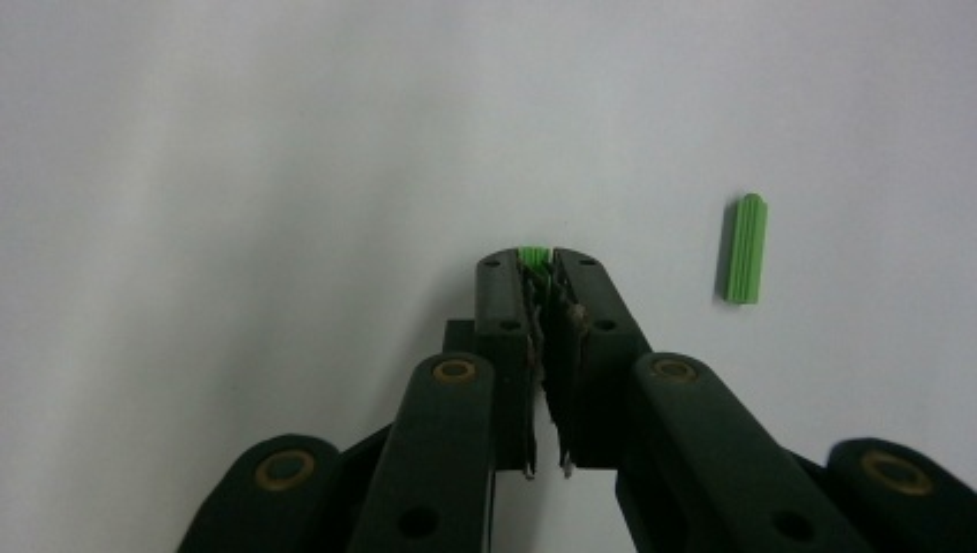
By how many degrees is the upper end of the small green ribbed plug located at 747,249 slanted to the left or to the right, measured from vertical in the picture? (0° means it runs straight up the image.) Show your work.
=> Ends: upper 753,194; lower 741,303
Result: 6 degrees to the right
